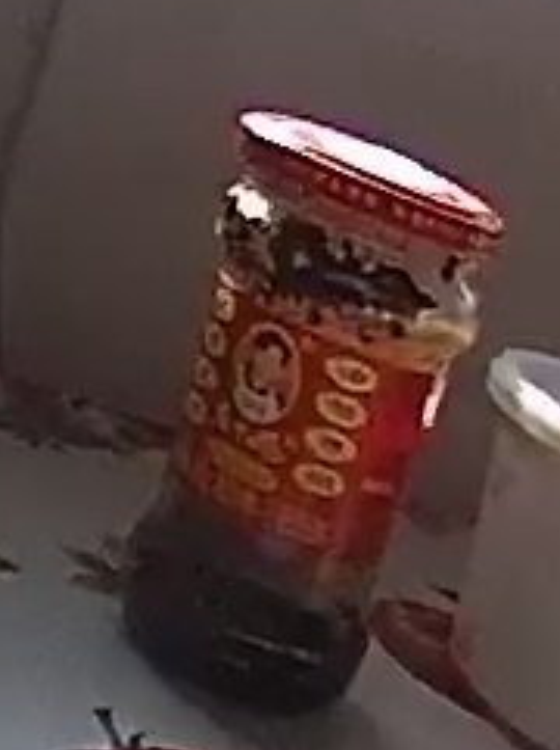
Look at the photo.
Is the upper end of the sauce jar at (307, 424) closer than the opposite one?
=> Yes.
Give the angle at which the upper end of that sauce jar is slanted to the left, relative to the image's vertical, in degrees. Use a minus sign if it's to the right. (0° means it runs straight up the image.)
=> -16
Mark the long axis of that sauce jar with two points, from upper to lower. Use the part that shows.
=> (380, 146) and (218, 699)
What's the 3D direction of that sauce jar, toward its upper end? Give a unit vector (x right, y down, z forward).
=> x=0.32, y=-0.92, z=-0.23
